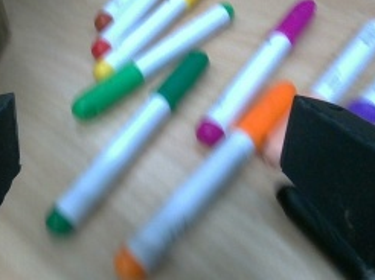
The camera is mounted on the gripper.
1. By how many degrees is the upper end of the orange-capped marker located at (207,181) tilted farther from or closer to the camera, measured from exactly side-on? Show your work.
Ends: upper (291,84); lower (122,278)
Axis, lower to upper (right, down, forward): (0.62, -0.66, 0.42)
Result: Farther from the camera by 25°
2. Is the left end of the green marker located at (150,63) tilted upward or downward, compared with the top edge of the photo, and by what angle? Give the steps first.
Ends: left (74,115); right (232,7)
Result: Downward by 34°
